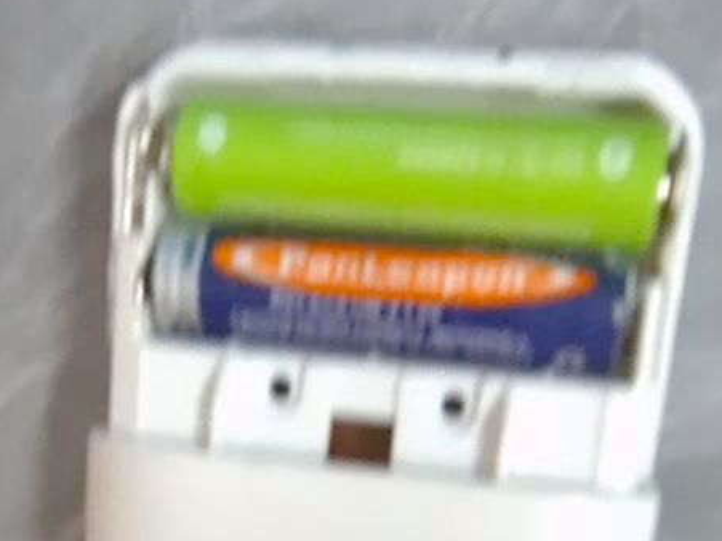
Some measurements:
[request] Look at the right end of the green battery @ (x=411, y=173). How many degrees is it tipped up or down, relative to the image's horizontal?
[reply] 4 degrees down
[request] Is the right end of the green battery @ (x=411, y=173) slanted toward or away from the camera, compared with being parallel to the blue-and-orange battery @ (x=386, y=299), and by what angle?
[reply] 1 degree away from the camera
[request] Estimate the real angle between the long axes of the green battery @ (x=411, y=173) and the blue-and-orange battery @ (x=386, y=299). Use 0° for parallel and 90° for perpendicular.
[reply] 1 degree
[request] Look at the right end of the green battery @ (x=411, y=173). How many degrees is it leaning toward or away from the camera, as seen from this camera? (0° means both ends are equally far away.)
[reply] 6 degrees toward the camera
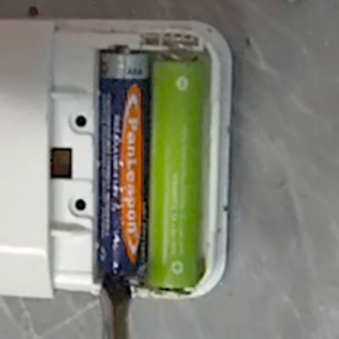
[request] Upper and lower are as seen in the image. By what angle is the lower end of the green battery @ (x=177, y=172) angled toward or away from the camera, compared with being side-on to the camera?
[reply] 3 degrees away from the camera
